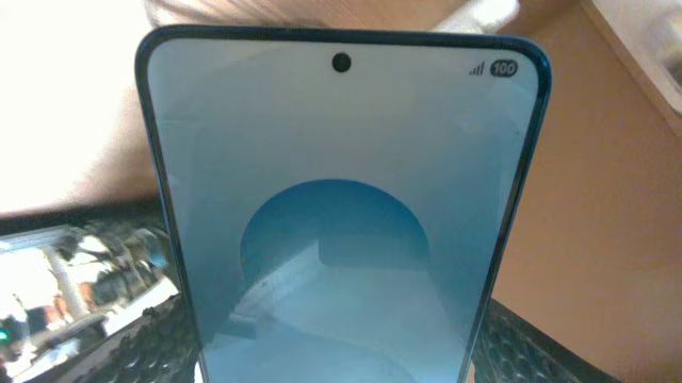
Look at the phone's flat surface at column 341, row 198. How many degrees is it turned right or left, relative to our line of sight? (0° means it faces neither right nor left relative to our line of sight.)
Left by 3°
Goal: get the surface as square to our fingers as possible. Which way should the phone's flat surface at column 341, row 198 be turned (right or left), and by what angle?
Turn it right by 2°
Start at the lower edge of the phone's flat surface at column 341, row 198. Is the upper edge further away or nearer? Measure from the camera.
Nearer
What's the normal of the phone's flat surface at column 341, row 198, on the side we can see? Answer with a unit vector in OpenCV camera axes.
x=-0.04, y=0.43, z=-0.90
